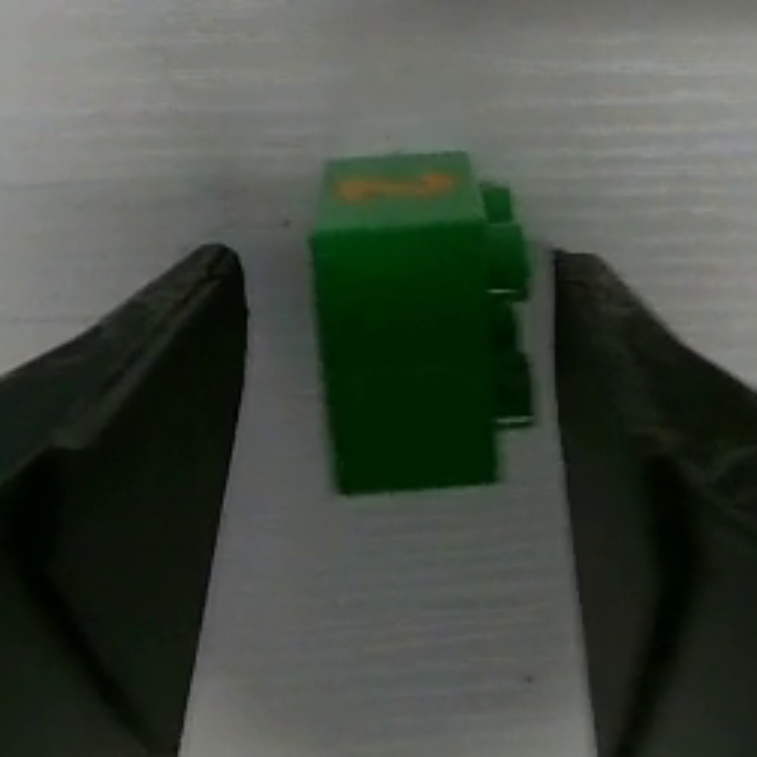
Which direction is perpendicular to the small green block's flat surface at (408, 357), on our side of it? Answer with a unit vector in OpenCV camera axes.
x=-0.05, y=0.42, z=-0.91
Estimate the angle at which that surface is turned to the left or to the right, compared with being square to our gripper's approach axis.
To the right by 1°.
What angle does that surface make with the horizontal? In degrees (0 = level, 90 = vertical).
2°.
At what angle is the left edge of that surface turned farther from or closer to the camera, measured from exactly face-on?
Farther from the camera by 2°.
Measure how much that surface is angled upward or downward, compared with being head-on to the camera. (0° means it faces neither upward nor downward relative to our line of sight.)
Downward by 24°.
